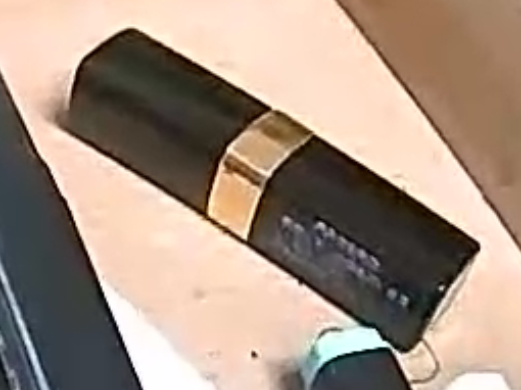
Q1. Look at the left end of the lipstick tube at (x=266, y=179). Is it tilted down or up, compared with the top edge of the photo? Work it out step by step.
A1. Ends: left (x=79, y=61); right (x=446, y=308)
Result: up

